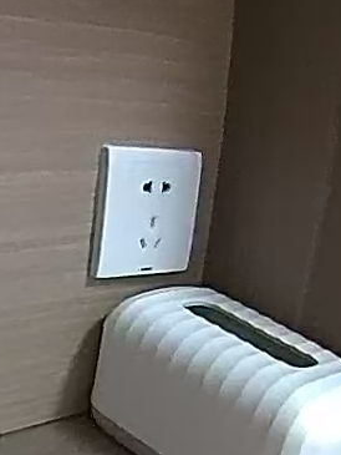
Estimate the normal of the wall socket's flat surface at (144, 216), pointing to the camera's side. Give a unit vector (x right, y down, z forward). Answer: x=0.71, y=0.25, z=-0.66
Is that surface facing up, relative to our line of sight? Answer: Nope
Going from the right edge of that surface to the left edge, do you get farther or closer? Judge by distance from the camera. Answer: Closer
